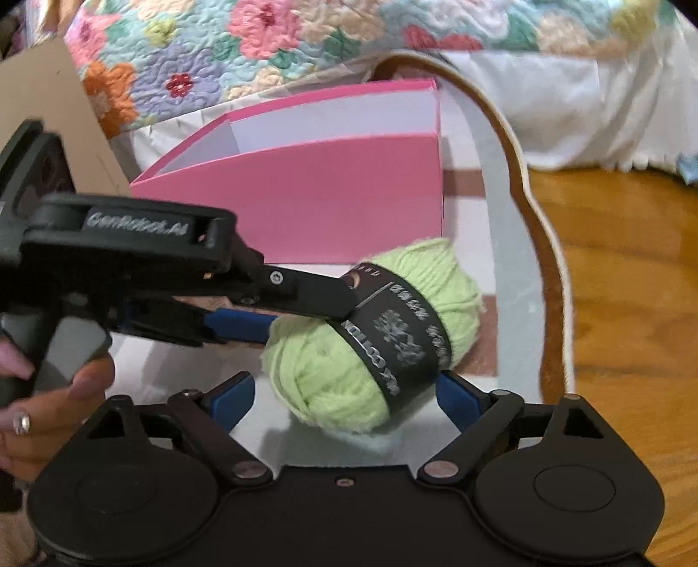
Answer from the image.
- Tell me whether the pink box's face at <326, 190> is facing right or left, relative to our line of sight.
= left
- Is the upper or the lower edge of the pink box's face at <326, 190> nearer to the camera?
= upper
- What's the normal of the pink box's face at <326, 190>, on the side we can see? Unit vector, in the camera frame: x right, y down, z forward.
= [-0.21, 0.72, -0.66]
